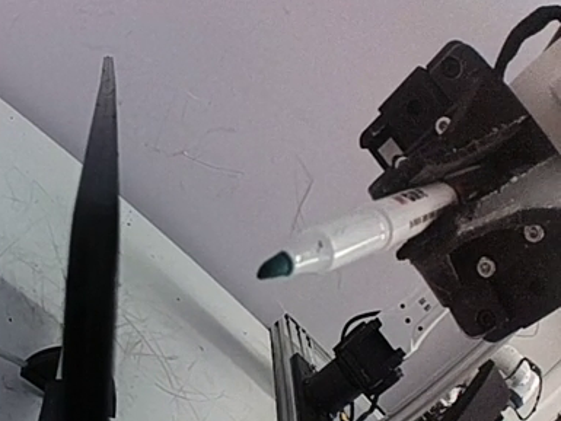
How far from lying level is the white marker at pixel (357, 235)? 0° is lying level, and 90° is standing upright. 30 deg
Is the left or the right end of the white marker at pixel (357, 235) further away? Right
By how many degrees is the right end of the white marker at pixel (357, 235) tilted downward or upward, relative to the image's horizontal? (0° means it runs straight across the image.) 23 deg up
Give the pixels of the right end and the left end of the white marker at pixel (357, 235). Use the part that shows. (455, 192) and (258, 277)
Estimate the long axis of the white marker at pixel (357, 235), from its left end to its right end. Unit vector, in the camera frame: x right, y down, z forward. (0.63, -0.19, 0.75)
